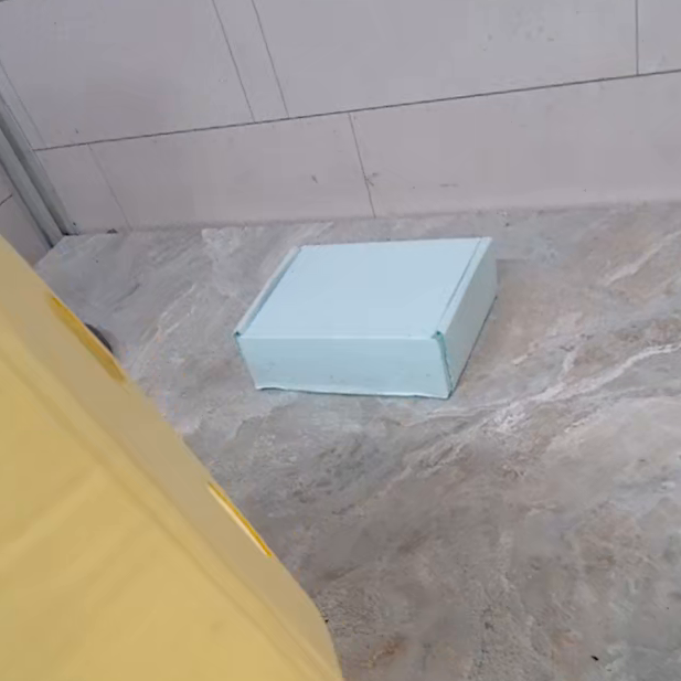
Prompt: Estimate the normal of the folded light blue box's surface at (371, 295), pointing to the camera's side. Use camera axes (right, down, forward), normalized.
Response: x=-0.30, y=-0.79, z=-0.53

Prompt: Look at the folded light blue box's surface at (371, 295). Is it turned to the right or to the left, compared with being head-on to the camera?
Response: left

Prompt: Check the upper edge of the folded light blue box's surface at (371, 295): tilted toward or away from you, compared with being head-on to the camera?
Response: away

